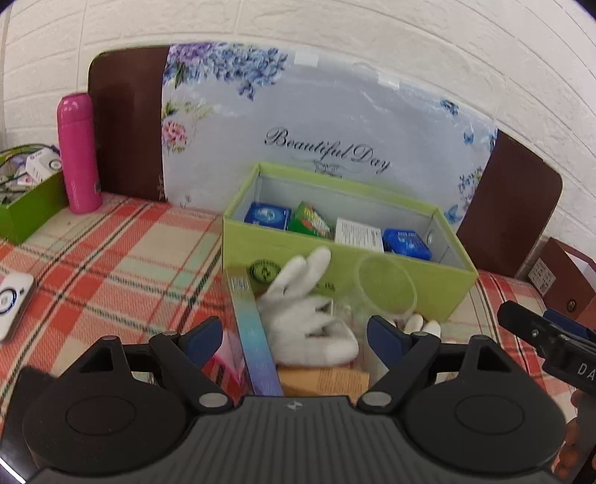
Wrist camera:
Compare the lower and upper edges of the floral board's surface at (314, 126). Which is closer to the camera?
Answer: Upper
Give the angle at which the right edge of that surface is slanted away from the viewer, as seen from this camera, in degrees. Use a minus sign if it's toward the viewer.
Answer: 0
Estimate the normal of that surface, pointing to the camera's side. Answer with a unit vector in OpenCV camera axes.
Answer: (-0.06, 0.56, -0.82)
